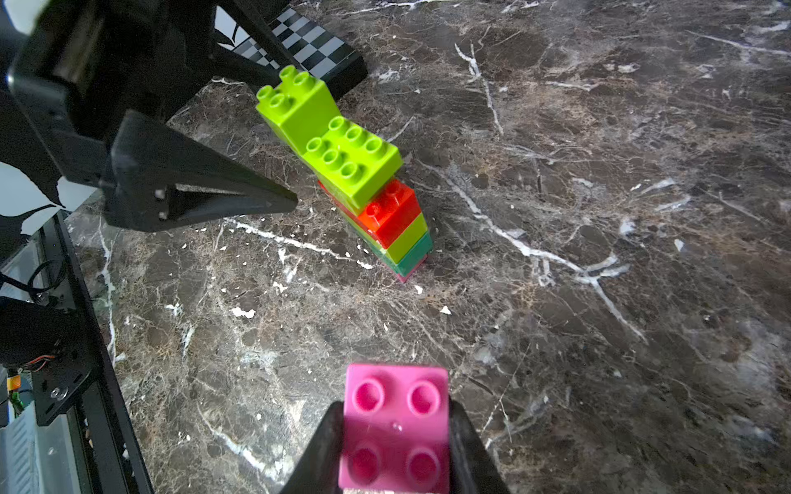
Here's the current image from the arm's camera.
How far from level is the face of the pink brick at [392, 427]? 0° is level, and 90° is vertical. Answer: 15 degrees
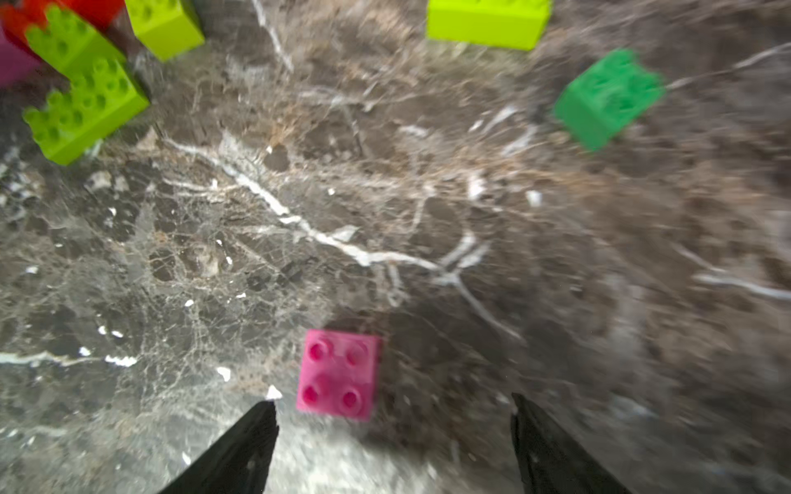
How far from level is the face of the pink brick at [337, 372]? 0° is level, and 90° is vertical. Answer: 5 degrees
